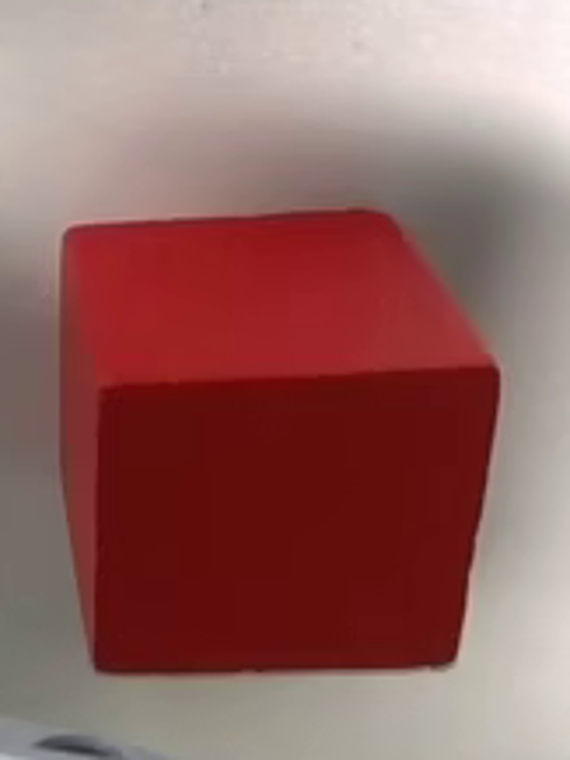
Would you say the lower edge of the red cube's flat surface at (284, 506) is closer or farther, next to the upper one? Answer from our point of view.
farther
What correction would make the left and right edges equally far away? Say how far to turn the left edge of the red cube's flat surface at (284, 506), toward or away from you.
turn it away from me by 16 degrees
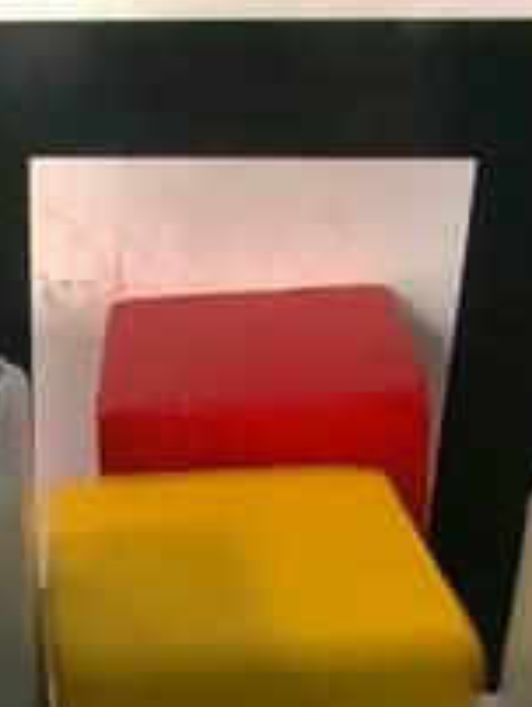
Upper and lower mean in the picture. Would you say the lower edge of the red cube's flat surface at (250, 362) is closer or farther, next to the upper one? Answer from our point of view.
closer
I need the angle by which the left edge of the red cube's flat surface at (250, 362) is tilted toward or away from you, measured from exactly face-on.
toward me by 1 degree
